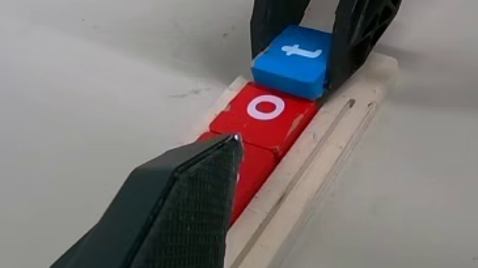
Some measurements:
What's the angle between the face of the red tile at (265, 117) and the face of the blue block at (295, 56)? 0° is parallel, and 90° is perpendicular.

2 degrees

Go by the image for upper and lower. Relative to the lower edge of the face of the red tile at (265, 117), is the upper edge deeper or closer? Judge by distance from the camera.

deeper

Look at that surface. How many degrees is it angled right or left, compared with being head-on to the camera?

13 degrees left

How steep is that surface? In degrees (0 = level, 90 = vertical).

2 degrees

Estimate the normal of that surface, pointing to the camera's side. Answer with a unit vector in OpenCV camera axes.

(-0.20, -0.68, -0.70)

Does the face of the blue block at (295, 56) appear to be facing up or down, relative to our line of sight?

up

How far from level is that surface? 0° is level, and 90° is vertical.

1 degree

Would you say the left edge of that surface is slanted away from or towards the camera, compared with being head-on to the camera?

away

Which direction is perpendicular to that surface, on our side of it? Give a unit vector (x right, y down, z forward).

(-0.22, -0.70, -0.68)

